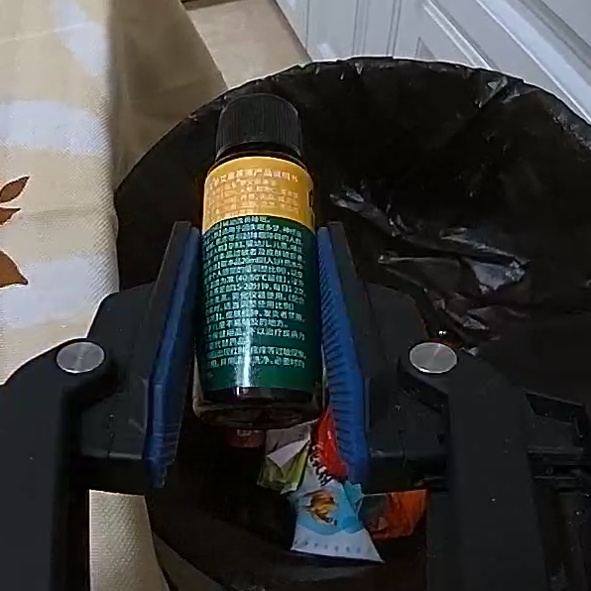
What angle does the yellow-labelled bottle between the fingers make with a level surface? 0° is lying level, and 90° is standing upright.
4 degrees.

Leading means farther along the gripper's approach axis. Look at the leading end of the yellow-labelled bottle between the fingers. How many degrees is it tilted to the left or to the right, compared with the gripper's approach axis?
2 degrees to the right.

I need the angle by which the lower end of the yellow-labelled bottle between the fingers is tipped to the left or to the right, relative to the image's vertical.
2 degrees to the left.

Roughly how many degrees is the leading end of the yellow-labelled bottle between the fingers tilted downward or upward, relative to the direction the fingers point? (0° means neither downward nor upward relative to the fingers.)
32 degrees upward.

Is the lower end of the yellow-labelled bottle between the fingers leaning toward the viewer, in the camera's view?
Yes.

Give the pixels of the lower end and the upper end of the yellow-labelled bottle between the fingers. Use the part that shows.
(252, 428) and (264, 93)

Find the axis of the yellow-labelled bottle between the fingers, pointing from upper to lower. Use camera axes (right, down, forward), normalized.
x=0.00, y=0.92, z=-0.40

